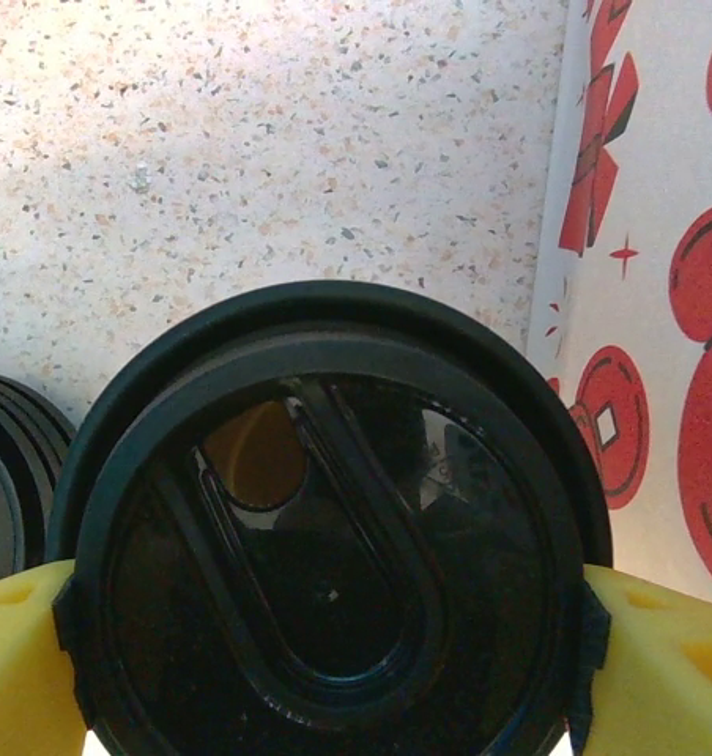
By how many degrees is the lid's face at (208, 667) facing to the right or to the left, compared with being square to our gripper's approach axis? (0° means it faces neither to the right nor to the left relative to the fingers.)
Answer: Right by 1°
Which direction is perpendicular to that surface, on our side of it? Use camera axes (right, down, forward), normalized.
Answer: [0.06, 0.00, -1.00]
